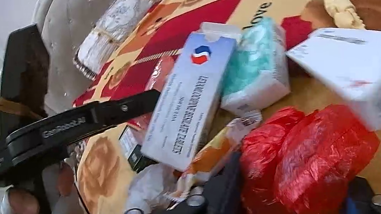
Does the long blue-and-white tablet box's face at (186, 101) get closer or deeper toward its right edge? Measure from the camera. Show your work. Normal (right, down, forward): [-0.35, -0.29, -0.89]
Result: closer
